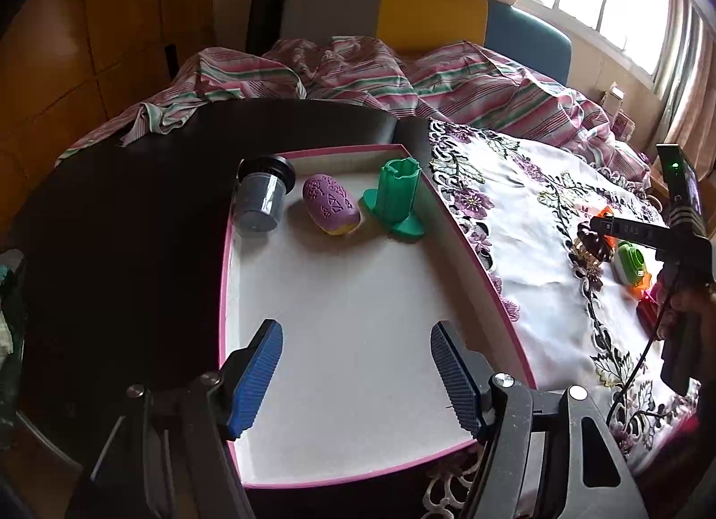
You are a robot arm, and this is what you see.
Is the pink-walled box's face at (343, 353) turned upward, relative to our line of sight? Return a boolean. True
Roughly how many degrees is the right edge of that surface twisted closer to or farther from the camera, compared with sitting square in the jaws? Farther by 2°.
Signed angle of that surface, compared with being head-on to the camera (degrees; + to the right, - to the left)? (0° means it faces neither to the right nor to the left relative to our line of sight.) 1
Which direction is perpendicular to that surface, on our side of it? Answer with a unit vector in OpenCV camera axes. [0.05, -0.61, -0.79]
